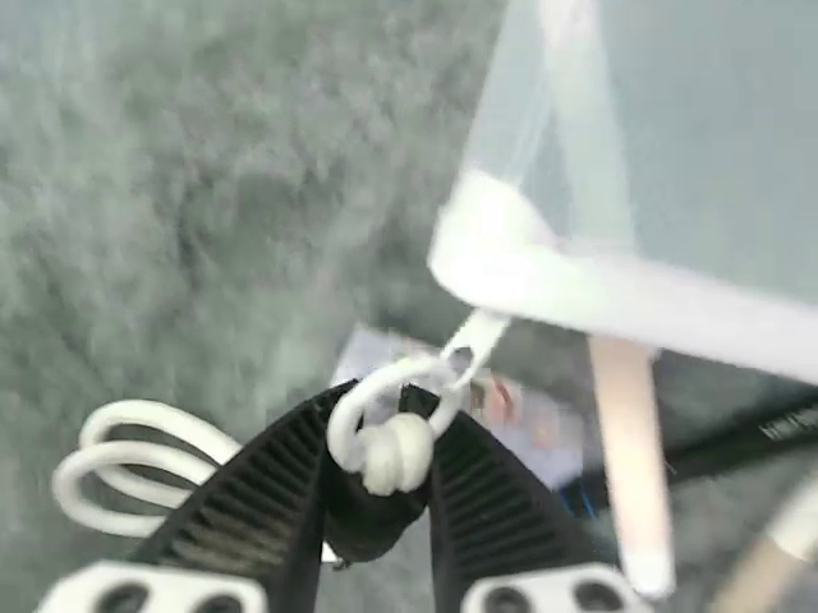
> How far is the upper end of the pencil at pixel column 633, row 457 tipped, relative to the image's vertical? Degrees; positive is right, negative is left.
-8
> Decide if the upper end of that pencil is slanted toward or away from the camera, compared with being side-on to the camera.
toward
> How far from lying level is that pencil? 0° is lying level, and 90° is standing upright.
4°
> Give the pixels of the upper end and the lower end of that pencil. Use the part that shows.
column 615, row 333 and column 654, row 597
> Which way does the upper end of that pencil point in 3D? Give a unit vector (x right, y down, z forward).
(-0.22, -0.95, -0.22)
